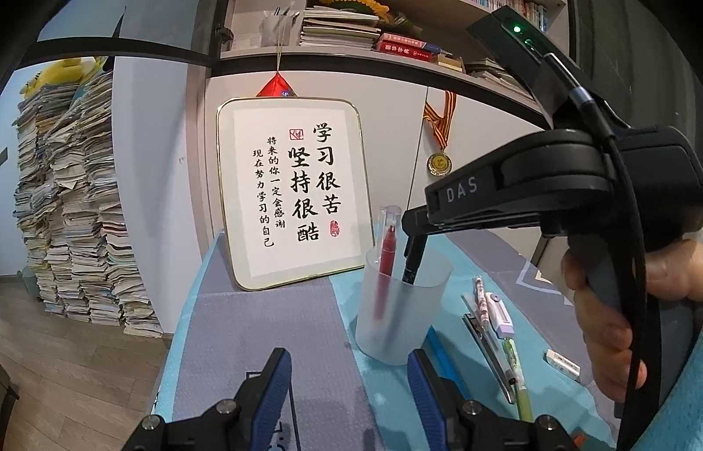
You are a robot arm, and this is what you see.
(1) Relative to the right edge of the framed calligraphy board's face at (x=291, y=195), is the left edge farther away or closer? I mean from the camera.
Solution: closer
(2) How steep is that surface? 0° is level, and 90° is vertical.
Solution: 65 deg
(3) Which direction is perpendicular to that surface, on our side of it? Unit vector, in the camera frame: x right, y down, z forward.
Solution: x=0.47, y=-0.03, z=-0.88
